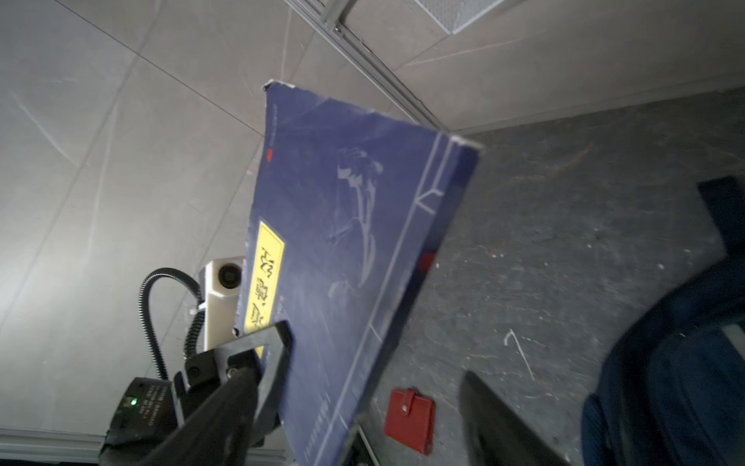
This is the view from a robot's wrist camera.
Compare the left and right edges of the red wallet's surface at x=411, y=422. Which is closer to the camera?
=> Right
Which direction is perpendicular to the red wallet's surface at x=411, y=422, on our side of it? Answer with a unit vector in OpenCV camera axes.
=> (-0.73, -0.47, -0.49)
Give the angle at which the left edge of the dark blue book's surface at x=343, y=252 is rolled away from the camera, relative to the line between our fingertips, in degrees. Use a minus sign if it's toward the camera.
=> 49
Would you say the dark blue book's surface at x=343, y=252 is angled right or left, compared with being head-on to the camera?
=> Left
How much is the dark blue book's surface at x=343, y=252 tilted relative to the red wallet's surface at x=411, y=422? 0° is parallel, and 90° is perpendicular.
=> 33°
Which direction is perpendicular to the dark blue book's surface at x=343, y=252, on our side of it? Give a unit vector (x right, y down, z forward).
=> (-0.72, 0.06, -0.70)
